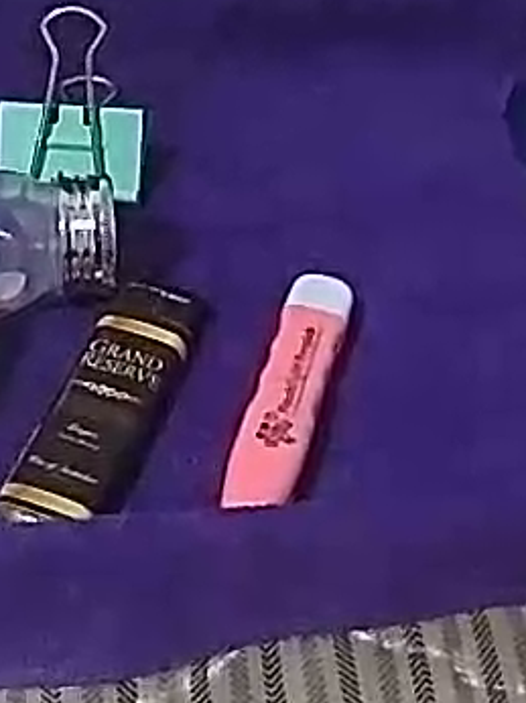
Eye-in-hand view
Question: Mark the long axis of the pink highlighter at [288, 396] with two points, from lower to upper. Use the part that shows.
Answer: [246, 517] and [329, 274]

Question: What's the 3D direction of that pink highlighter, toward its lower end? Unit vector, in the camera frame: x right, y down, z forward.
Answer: [-0.26, 0.70, -0.66]

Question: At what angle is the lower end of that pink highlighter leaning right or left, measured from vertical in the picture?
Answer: 19° left

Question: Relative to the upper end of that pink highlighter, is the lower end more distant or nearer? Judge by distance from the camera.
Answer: nearer

